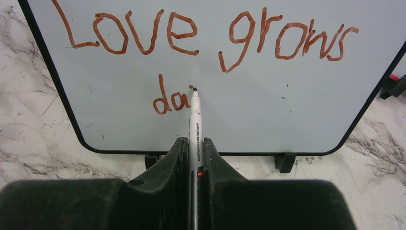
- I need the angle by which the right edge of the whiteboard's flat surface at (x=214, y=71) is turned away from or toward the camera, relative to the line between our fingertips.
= 1 degree away.
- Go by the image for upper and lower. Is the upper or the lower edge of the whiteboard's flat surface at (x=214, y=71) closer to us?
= Upper.
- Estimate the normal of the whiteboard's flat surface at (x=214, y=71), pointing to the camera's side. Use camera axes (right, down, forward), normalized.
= x=0.02, y=0.62, z=-0.79
